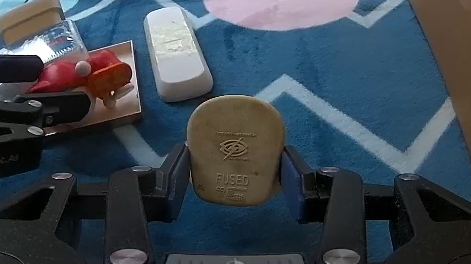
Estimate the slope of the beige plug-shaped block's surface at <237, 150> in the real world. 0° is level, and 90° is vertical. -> 40°
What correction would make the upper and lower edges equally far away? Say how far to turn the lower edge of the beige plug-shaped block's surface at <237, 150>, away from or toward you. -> Turn it 4° toward me
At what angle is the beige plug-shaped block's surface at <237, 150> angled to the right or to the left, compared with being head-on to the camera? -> 4° left
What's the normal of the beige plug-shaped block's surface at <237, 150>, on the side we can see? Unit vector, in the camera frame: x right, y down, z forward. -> (-0.08, 0.02, -1.00)
